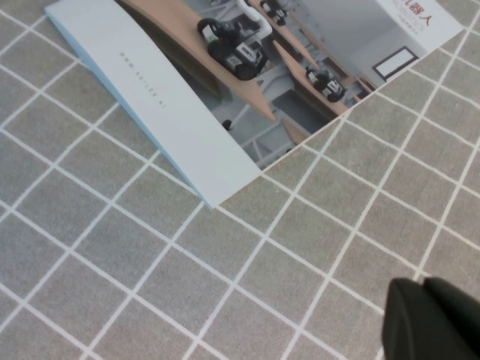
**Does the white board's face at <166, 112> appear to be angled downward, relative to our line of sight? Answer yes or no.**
No.

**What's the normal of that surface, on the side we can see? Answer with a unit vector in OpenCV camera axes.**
x=0.12, y=-0.39, z=-0.91

